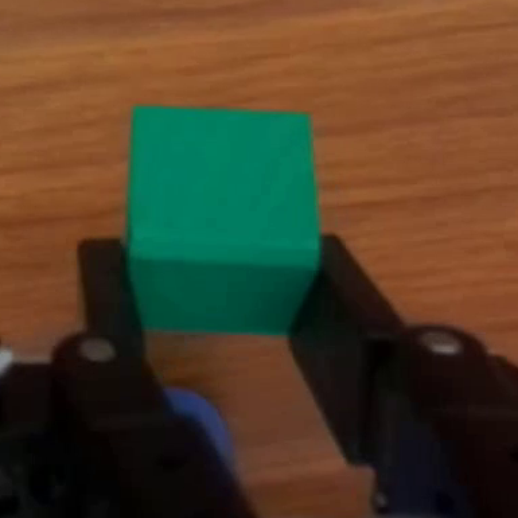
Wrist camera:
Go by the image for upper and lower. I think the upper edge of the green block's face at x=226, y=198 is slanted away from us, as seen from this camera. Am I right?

yep

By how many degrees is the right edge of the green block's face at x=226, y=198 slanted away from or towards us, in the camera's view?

away by 2°

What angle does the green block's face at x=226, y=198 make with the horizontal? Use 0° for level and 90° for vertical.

47°

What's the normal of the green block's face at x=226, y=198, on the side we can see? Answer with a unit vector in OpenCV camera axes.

(0.06, -0.55, -0.83)

